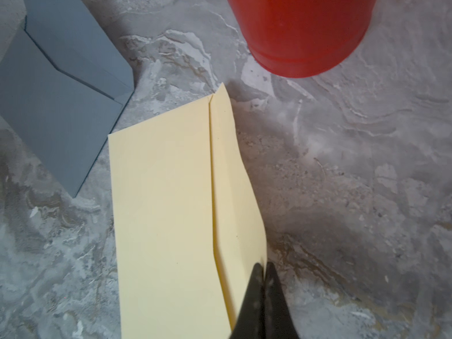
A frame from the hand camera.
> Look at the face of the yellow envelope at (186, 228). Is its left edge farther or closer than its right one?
Farther
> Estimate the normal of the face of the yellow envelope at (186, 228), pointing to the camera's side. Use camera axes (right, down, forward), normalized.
[-0.47, -0.10, -0.88]
